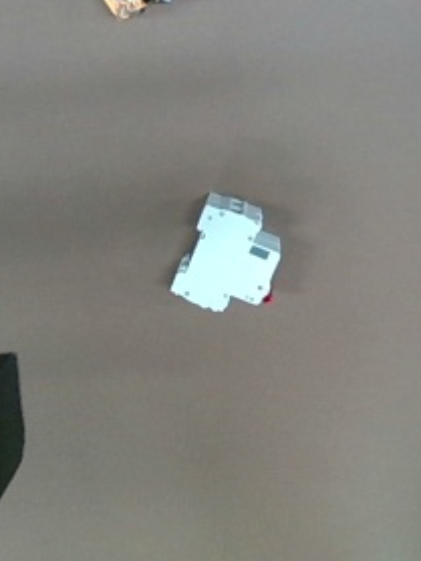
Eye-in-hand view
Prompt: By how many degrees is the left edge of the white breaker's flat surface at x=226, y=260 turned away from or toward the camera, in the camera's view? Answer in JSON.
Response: {"direction": "away", "degrees": 4}

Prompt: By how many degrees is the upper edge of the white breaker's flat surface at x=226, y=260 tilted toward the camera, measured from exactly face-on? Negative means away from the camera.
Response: 20

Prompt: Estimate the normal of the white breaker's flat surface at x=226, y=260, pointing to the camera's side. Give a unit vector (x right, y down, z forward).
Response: (-0.09, 0.37, -0.93)

